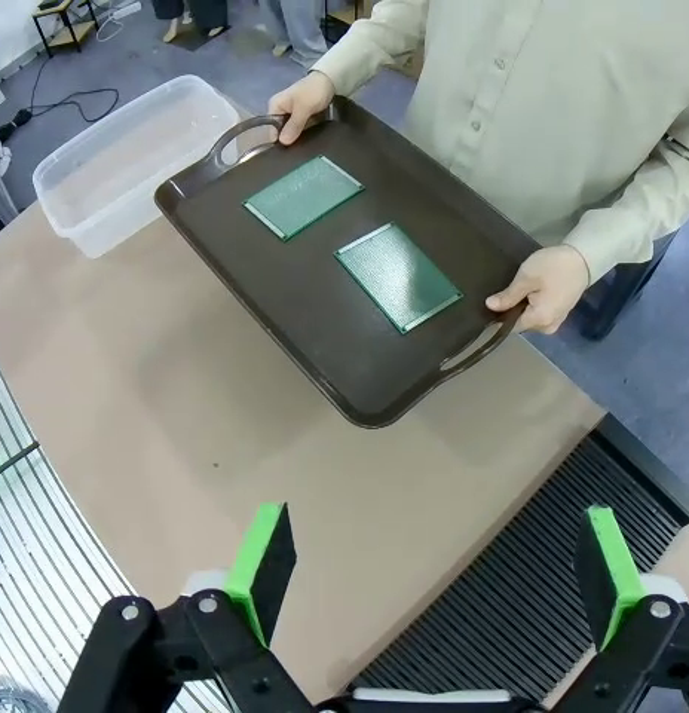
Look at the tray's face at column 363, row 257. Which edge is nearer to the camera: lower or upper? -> The lower edge
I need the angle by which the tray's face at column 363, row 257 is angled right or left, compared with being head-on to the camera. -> Right by 3°
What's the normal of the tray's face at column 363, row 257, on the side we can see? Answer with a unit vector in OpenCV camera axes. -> [0.01, -0.44, -0.90]
